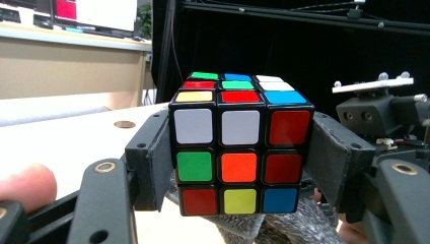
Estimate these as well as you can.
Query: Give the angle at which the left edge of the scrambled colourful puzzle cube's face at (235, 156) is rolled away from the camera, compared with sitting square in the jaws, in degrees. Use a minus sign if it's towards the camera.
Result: 2
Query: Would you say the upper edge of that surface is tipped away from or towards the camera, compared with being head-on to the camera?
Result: towards
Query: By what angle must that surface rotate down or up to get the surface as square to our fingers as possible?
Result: turn it 2° up
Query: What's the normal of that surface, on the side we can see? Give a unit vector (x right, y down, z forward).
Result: [-0.03, 0.33, -0.94]
